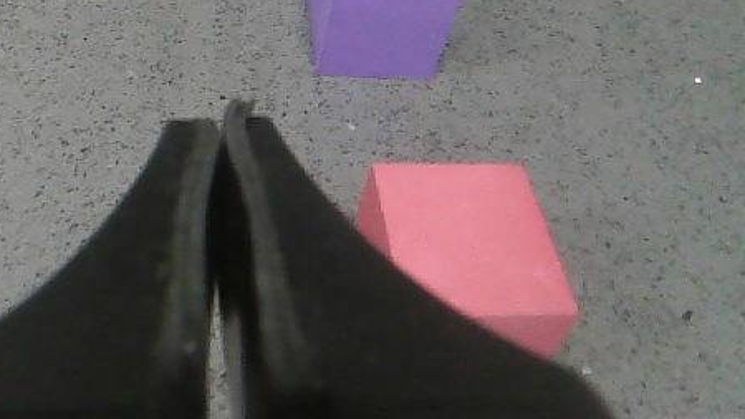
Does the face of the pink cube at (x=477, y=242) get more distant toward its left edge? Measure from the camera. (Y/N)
N
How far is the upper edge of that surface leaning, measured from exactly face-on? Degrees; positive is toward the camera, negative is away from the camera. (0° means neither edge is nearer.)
-34
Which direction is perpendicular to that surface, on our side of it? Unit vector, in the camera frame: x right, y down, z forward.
(0.19, -0.56, -0.81)
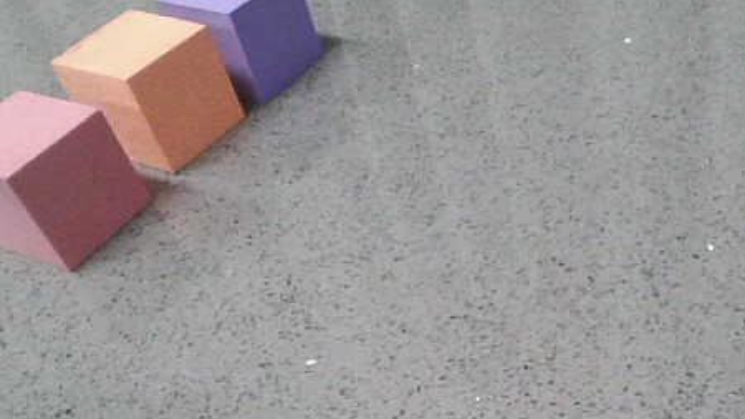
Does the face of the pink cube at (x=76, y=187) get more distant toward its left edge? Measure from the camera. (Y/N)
N
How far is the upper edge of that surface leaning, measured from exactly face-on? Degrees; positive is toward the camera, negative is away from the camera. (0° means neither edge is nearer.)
13
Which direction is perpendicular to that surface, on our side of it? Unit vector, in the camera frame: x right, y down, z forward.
(0.80, 0.20, -0.57)
